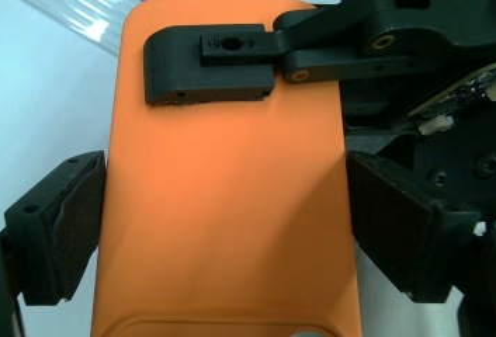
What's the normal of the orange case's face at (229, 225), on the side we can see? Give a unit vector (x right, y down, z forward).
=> x=0.15, y=-0.27, z=-0.95
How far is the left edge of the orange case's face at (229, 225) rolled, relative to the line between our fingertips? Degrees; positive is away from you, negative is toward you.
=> -1
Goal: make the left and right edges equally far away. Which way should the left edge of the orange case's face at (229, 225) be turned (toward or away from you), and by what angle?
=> Turn it 5° away from me
